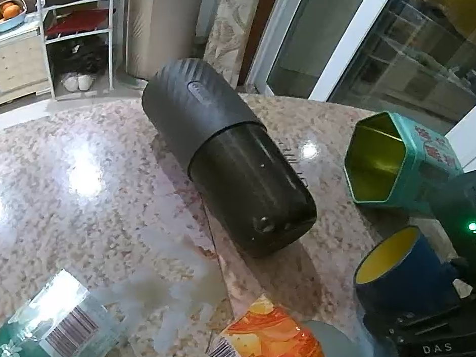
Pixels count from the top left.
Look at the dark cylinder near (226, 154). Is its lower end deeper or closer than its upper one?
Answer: Closer.
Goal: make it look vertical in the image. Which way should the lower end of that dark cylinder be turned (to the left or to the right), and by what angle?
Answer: Turn it 34 degrees to the left.
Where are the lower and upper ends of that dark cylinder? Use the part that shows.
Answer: (285, 246) and (163, 67)
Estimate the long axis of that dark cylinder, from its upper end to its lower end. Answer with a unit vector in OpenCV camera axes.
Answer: x=0.50, y=0.80, z=-0.34
